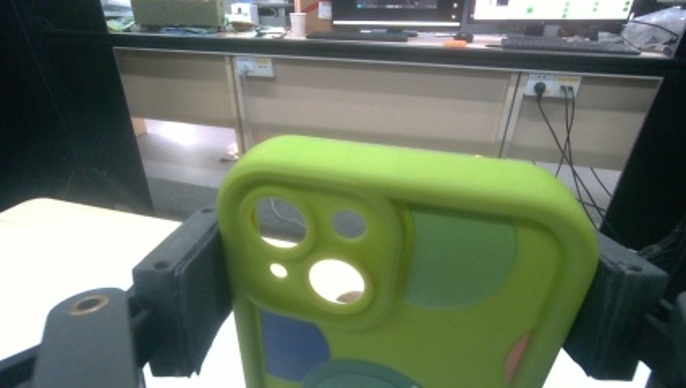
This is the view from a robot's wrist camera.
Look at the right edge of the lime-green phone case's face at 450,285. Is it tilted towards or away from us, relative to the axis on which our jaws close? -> Towards us
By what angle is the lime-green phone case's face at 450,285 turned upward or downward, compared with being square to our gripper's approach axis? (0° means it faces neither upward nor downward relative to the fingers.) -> Downward by 4 degrees
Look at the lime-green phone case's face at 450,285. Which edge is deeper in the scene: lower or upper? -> The lower edge
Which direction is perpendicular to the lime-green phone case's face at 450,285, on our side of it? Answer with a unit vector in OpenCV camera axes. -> (-0.19, 0.36, -0.91)
